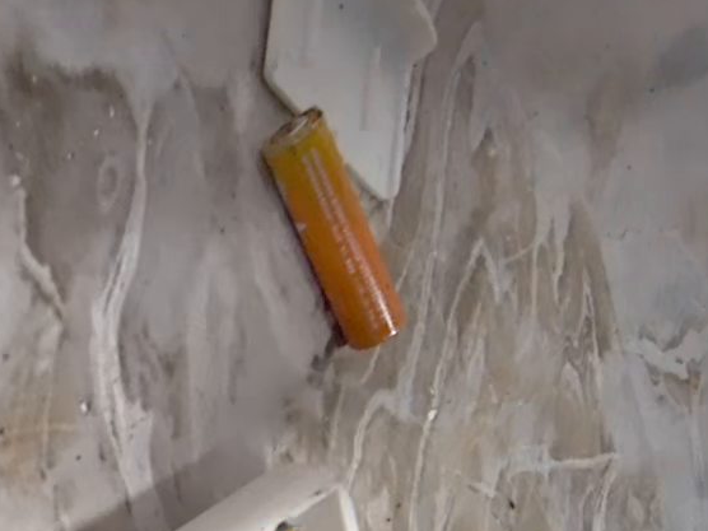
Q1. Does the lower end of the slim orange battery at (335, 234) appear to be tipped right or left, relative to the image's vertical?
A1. right

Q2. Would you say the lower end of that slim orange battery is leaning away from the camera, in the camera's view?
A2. yes

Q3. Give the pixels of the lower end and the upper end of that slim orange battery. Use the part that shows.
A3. (379, 344) and (290, 121)

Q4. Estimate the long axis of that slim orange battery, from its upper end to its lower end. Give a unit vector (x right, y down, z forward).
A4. [0.41, 0.85, 0.34]

